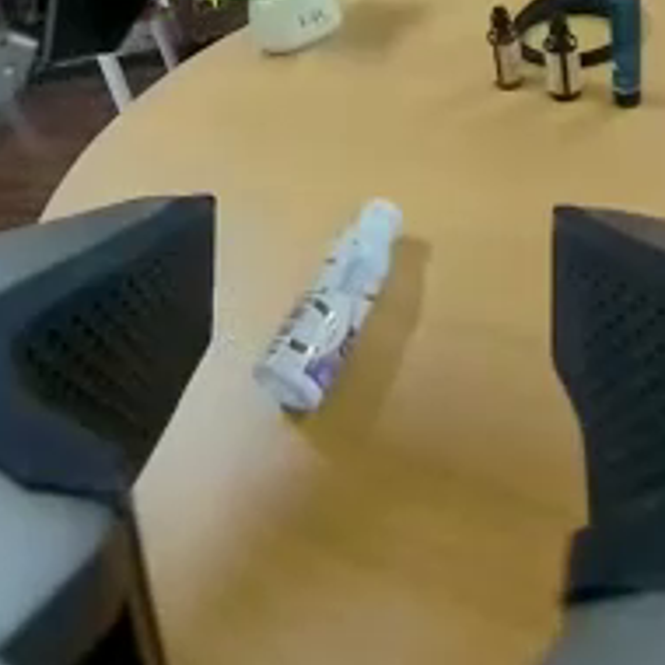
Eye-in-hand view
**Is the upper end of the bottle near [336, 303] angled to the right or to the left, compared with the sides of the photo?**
to the right

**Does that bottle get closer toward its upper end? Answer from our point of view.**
no

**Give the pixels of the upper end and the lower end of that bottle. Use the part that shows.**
[390, 205] and [277, 405]

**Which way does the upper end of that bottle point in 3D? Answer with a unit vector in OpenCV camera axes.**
x=0.43, y=-0.78, z=0.45

